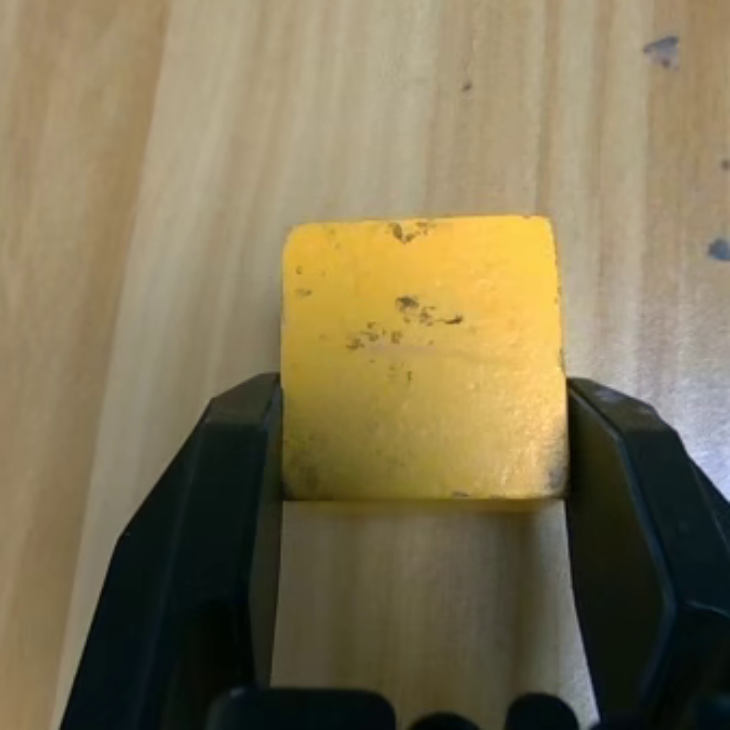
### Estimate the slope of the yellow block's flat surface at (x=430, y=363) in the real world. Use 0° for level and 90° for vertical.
6°

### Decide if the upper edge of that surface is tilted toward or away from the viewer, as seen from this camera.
Away

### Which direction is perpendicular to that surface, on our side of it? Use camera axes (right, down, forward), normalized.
x=-0.09, y=-0.20, z=-0.98

